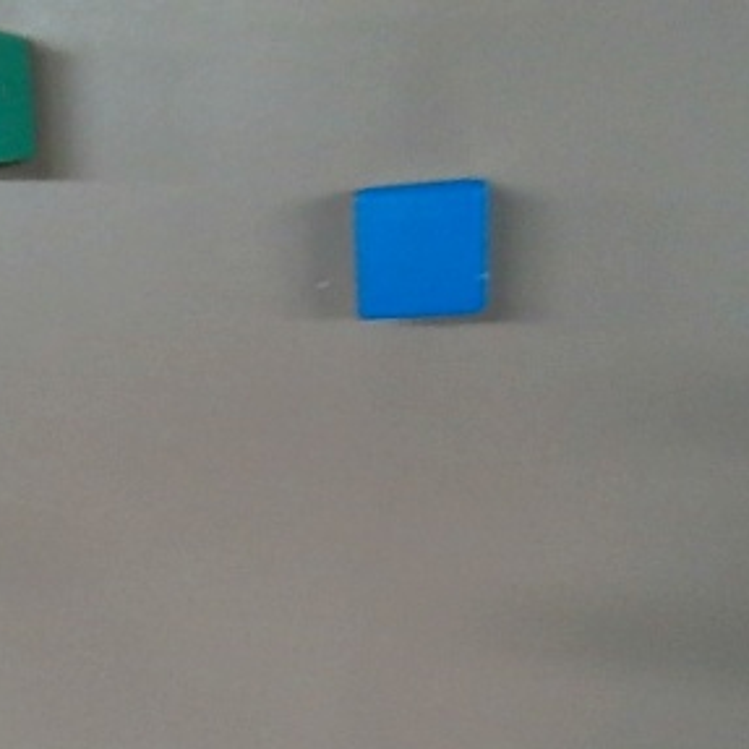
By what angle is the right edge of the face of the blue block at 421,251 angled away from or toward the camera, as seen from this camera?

Toward the camera by 4 degrees.

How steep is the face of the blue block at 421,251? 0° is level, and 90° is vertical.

2 degrees.

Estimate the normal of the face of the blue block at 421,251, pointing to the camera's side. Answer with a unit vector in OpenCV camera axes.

x=-0.11, y=0.20, z=-0.97

